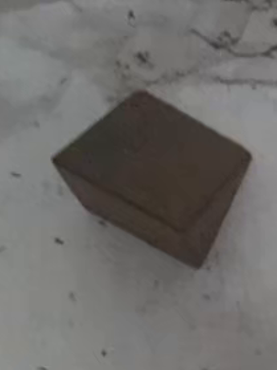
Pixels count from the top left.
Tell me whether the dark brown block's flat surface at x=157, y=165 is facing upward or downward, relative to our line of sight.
upward
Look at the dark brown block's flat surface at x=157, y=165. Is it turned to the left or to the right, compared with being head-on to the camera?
to the right
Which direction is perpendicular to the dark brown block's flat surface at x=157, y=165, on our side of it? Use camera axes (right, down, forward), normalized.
(0.23, -0.82, -0.53)
